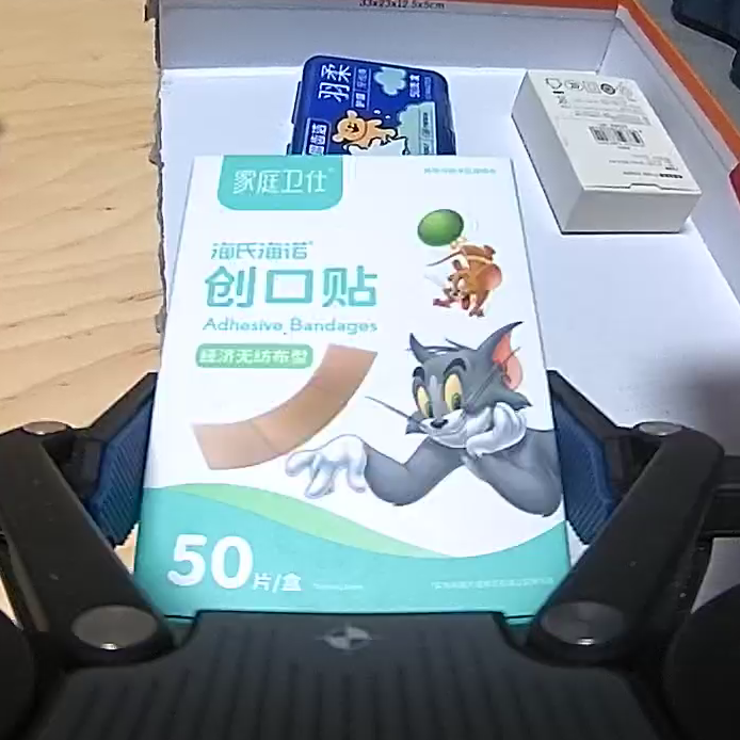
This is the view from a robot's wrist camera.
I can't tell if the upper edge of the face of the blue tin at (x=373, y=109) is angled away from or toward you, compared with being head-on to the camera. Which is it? away
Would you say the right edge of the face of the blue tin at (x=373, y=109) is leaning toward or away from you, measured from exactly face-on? away
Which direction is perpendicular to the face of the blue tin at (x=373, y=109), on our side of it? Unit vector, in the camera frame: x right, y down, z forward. [0.14, -0.51, -0.85]
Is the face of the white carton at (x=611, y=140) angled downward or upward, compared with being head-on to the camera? up
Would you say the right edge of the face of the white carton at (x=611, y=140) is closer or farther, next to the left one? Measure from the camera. farther
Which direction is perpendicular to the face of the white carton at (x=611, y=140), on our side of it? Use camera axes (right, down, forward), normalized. [0.17, -0.54, -0.83]
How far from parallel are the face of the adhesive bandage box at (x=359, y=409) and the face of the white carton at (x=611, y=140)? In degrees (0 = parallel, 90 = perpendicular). 9 deg
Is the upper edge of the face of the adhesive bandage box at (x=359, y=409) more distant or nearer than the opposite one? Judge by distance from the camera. more distant
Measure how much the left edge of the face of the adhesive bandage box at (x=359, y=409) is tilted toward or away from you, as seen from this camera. 1 deg toward
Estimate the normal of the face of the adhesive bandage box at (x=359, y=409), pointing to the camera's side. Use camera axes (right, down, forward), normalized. [0.02, -0.50, -0.87]
